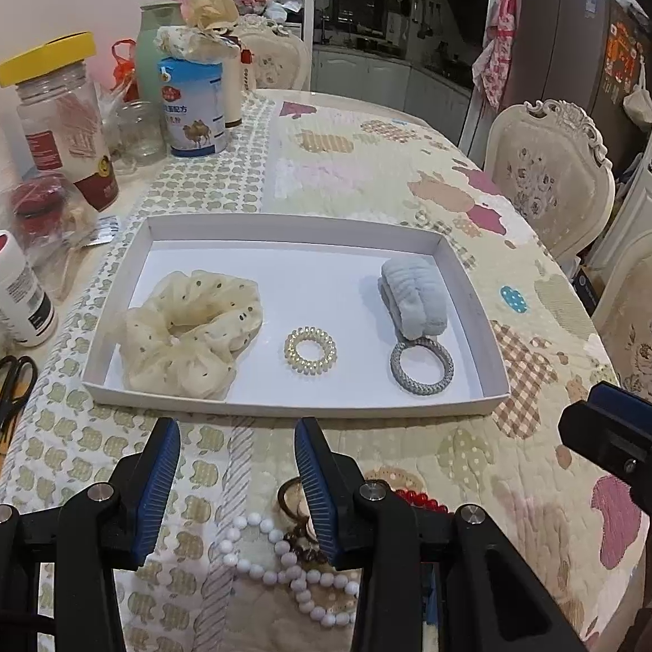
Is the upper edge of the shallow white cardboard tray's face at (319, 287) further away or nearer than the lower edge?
Further away
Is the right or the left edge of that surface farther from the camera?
Right
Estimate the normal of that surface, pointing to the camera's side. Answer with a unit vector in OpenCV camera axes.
(0.17, -0.62, -0.77)
